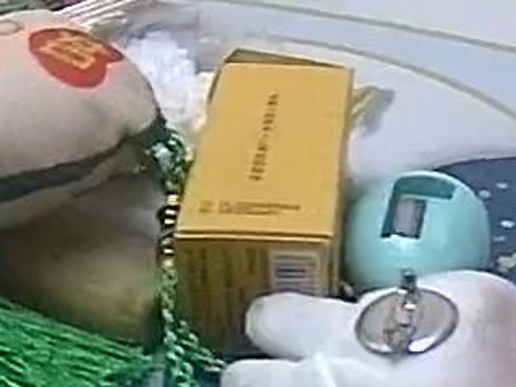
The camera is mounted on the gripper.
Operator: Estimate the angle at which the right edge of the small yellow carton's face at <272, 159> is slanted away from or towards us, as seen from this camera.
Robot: 2° towards
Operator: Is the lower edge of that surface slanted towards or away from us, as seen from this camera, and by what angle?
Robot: 57° towards
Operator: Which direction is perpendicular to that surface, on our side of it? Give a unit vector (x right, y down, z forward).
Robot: (-0.03, -0.82, -0.56)
